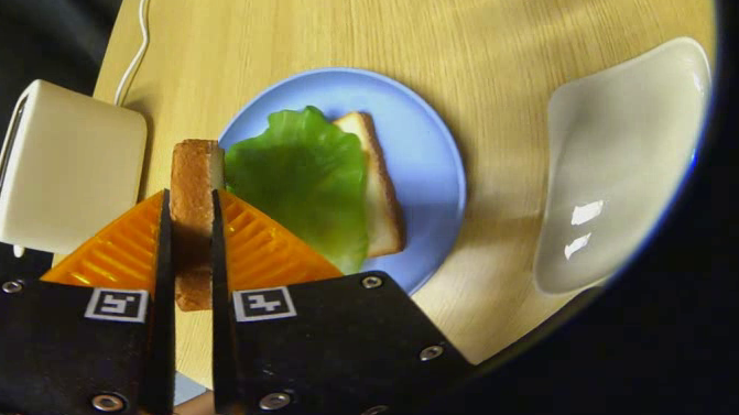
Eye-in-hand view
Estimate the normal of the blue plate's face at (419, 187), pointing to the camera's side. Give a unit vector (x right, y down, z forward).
[-0.50, 0.04, -0.86]
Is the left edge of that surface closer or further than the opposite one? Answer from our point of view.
further
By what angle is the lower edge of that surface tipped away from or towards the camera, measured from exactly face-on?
away by 1 degree
